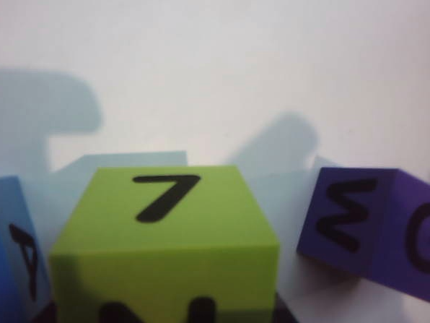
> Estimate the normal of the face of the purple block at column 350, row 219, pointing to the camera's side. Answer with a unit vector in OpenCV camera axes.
x=-0.87, y=-0.37, z=-0.33
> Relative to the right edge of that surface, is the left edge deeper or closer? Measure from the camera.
Deeper.
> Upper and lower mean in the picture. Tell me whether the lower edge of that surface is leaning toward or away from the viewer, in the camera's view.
Toward the viewer.
